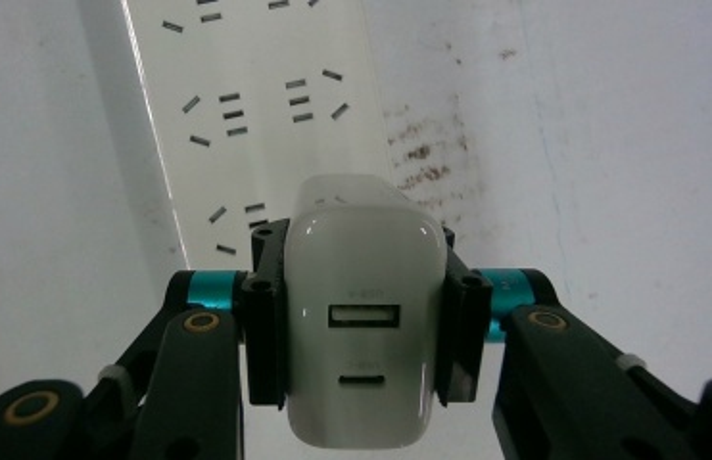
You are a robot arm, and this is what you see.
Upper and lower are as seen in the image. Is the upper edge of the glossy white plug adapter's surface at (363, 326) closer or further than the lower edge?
Closer
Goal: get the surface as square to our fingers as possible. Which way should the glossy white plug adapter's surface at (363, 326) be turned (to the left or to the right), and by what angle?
0°
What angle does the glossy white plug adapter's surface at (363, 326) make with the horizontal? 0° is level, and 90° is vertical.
8°
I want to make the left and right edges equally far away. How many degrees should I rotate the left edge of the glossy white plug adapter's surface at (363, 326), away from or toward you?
Turn it away from me by 9°
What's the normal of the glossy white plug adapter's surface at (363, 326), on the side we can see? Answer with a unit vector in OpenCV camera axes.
[0.13, 0.22, -0.97]
